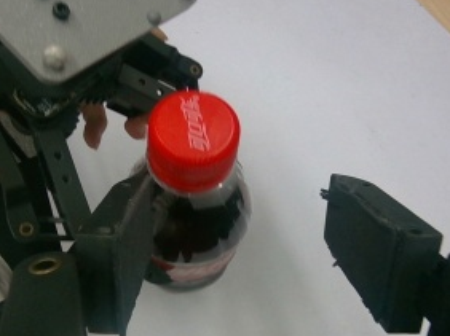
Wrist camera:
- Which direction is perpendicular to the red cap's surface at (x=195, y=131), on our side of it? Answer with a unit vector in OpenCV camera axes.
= (0.15, -0.41, -0.90)
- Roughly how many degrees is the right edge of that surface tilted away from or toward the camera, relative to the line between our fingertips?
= Away from the camera by 5°.
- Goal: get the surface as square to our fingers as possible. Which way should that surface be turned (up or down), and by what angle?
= Turn it down by 40°.
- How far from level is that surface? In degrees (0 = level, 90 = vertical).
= 5°.
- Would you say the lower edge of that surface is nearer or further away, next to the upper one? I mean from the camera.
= Nearer.
